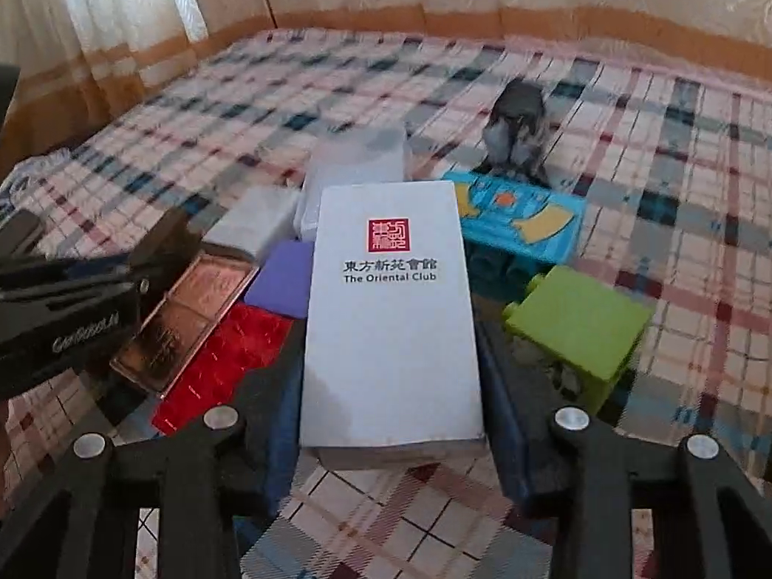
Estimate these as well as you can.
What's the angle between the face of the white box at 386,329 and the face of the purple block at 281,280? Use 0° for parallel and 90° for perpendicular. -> 13 degrees
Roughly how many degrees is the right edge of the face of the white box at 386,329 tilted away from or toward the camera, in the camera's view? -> 5 degrees toward the camera
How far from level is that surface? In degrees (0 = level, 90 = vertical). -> 13 degrees
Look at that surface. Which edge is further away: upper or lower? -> The upper edge
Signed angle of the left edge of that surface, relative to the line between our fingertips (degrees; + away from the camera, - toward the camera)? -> 4
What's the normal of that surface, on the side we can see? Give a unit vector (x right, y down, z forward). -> x=-0.07, y=-0.47, z=-0.88
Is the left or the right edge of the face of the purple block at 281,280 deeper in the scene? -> The left edge
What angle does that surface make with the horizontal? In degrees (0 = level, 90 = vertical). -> 0 degrees
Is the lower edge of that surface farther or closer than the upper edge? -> Closer
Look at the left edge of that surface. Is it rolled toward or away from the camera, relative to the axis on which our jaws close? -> Away from the camera
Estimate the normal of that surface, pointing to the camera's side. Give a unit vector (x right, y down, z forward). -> x=-0.17, y=-0.64, z=-0.75
